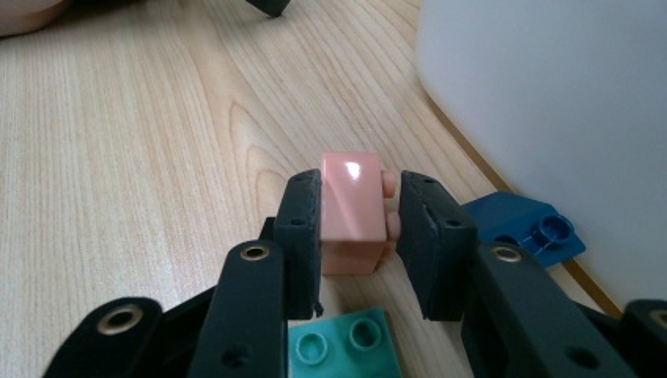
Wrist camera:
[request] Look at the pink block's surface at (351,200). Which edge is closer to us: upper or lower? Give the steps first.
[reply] Normal (right, down, forward): x=-0.01, y=-0.56, z=-0.83
Result: the lower edge
